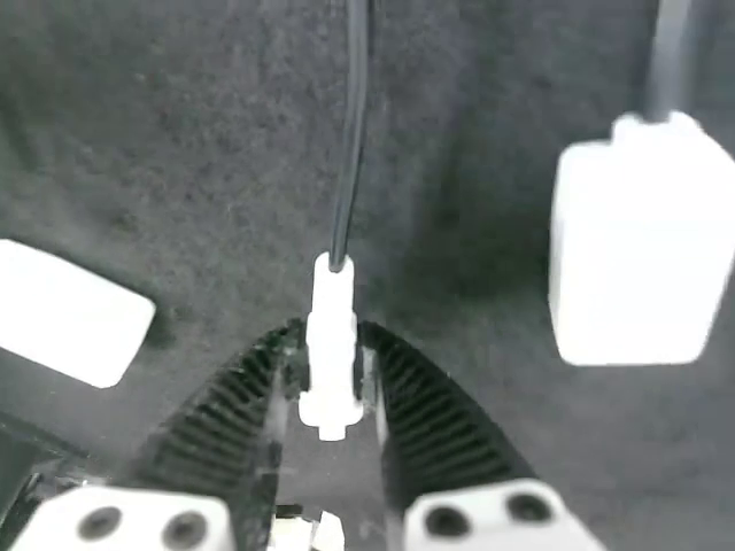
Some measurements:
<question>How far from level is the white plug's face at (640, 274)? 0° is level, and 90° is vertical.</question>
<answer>3 degrees</answer>
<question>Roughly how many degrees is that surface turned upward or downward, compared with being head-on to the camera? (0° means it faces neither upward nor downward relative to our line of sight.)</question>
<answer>44 degrees down</answer>
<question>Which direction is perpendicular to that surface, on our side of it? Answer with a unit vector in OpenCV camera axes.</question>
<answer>x=-0.19, y=0.69, z=-0.70</answer>
